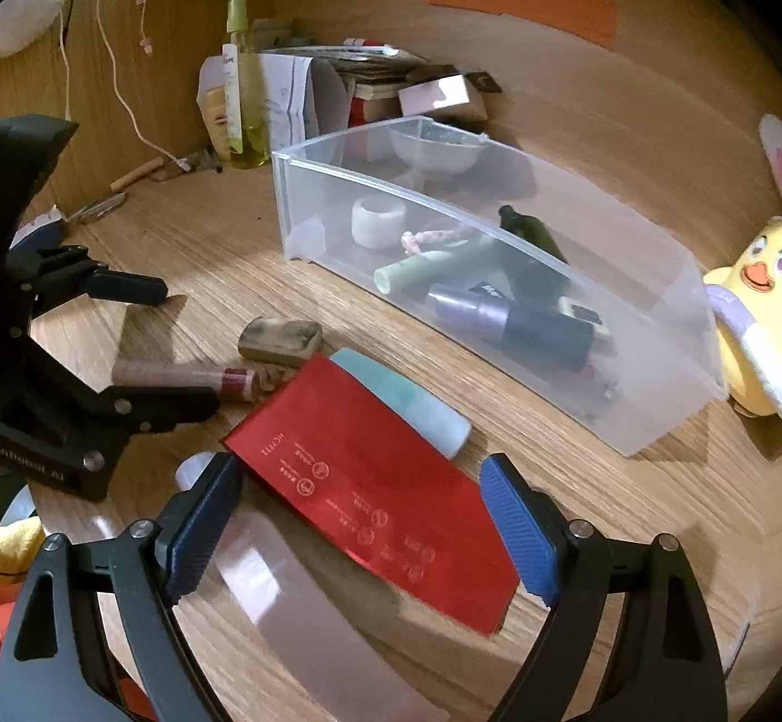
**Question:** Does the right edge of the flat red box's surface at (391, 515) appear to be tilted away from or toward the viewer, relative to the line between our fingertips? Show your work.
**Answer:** Normal (right, down, forward): [0.37, -0.42, -0.83]
Line between the fingertips: [1.00, 0.00, 0.10]
Result: away

